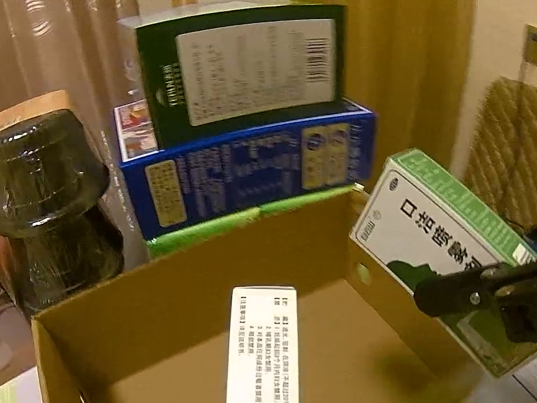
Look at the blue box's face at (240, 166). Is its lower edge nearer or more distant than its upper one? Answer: more distant
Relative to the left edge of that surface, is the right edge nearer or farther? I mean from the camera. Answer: farther
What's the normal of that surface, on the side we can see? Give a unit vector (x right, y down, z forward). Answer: [0.37, 0.48, -0.80]
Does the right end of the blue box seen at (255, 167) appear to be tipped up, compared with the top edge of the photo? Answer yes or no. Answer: yes
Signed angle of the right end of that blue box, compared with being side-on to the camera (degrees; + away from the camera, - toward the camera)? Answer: 17
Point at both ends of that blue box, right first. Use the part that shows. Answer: (381, 140) and (131, 205)
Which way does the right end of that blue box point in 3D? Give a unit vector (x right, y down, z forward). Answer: [0.92, -0.27, 0.27]
